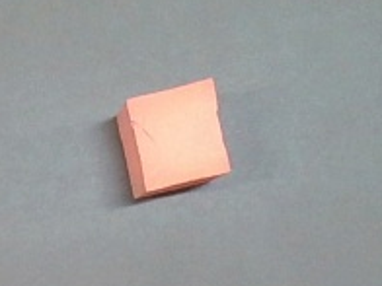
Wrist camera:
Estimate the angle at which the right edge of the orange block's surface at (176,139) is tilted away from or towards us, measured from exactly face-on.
8° away.
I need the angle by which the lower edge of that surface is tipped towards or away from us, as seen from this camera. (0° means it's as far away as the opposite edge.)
4° towards.
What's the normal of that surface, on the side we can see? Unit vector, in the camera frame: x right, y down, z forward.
x=0.16, y=-0.07, z=-0.98
